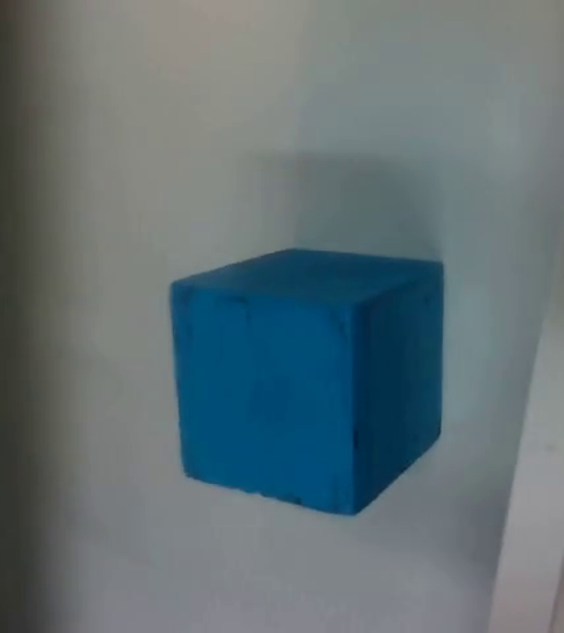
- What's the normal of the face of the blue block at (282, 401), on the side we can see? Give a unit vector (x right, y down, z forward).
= x=-0.58, y=0.22, z=-0.79
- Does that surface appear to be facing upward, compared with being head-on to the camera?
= nope
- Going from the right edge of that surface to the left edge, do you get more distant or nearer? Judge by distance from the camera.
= more distant
